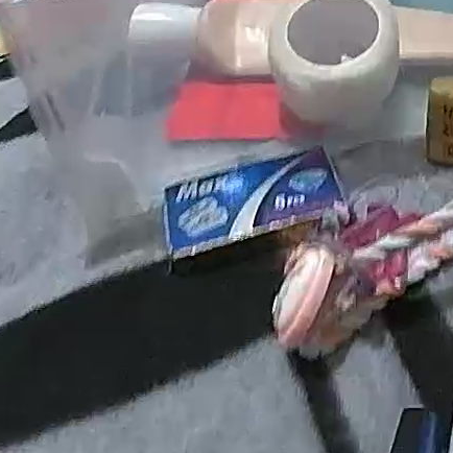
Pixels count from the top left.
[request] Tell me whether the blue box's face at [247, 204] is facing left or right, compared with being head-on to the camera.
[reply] left
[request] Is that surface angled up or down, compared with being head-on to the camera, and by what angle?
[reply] up by 45°
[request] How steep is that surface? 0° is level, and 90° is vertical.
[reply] 1°
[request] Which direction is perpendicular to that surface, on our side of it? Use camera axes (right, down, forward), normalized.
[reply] [-0.22, -0.67, -0.71]
